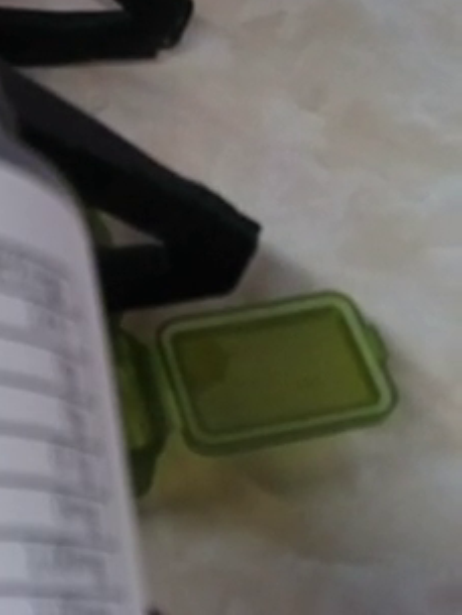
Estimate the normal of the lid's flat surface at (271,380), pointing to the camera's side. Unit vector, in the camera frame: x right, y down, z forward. x=0.10, y=-0.59, z=-0.80
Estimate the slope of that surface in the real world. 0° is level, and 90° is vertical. 1°
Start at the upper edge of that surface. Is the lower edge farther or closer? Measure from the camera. Closer
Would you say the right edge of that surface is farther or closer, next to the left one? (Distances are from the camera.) Farther
